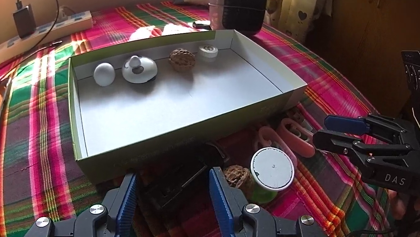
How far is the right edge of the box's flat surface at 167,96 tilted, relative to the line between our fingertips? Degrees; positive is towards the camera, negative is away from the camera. -3
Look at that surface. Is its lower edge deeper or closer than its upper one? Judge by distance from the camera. Closer
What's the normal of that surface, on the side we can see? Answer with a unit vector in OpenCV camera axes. x=0.20, y=-0.66, z=-0.72
